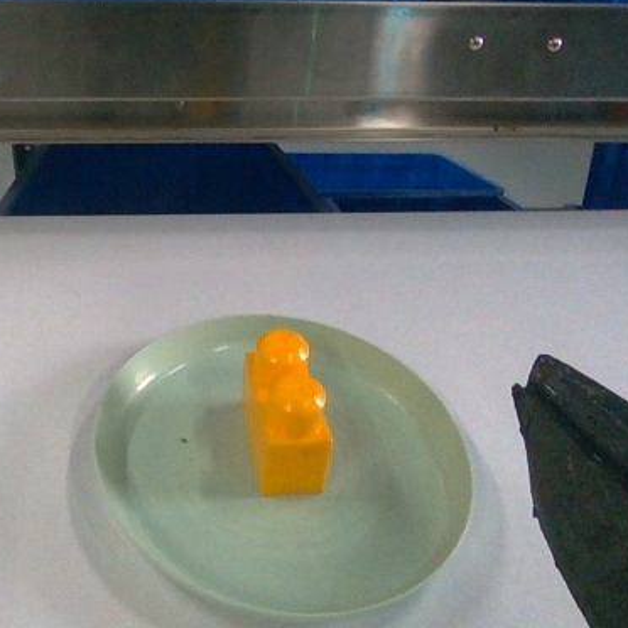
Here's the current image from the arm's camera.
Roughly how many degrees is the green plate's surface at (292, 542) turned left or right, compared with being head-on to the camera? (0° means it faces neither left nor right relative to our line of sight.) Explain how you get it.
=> Normal (right, down, forward): (0.13, -0.78, -0.61)
Result: 9° right
